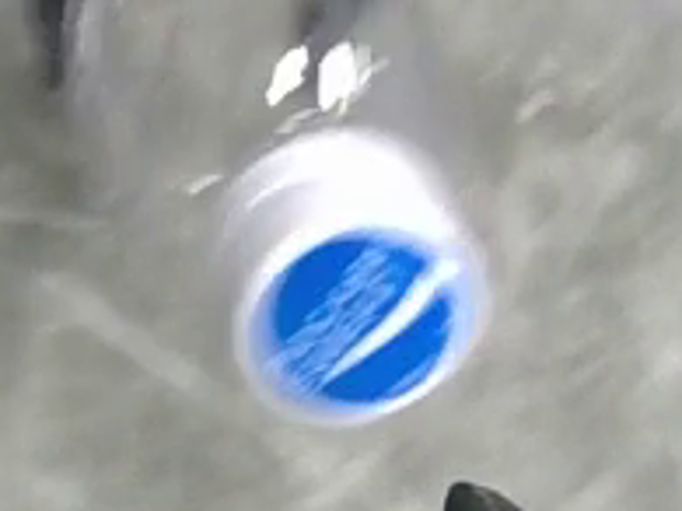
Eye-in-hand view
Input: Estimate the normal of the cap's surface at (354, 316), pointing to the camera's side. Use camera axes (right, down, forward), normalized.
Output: [0.26, 0.31, -0.91]
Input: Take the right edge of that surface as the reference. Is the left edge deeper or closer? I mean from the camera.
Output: Closer
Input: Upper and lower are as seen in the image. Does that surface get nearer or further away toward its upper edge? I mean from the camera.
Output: Nearer
